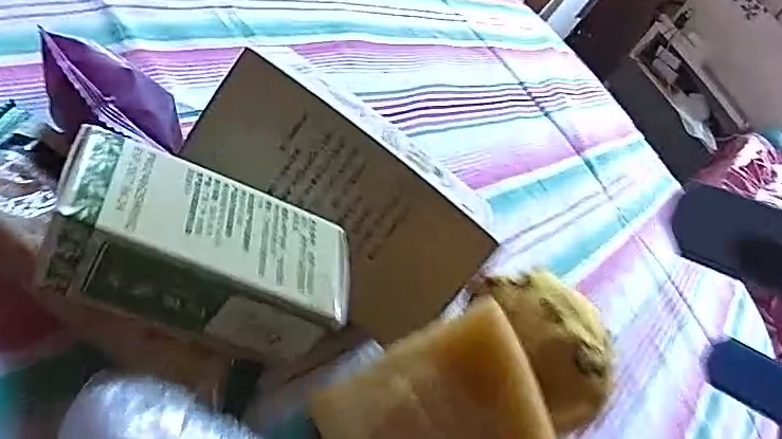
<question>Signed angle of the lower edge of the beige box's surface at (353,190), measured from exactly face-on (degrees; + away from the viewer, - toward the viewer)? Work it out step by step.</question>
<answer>Normal (right, down, forward): (-0.01, 0.18, -0.98)
Result: 8</answer>
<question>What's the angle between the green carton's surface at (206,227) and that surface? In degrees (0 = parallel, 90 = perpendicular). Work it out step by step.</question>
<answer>Normal (right, down, forward): (0.59, -0.56, -0.58)
Other normal: (-0.01, 0.18, -0.98)
Result: 62 degrees.</answer>
